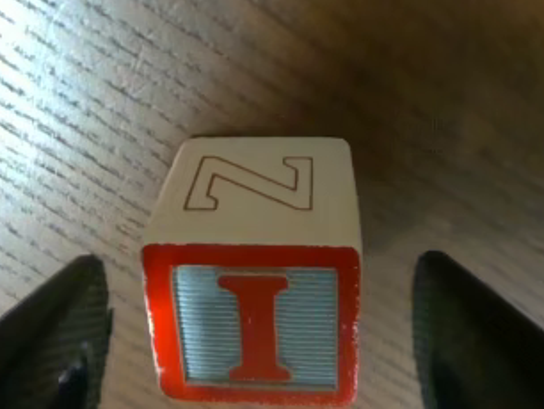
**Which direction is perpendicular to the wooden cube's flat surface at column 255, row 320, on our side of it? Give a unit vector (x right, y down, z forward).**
[-0.05, 0.54, -0.84]

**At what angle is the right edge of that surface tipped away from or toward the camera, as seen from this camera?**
Toward the camera by 6°.

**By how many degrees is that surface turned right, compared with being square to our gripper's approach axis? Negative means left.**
-4

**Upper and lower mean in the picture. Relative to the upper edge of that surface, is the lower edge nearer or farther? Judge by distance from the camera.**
Farther.

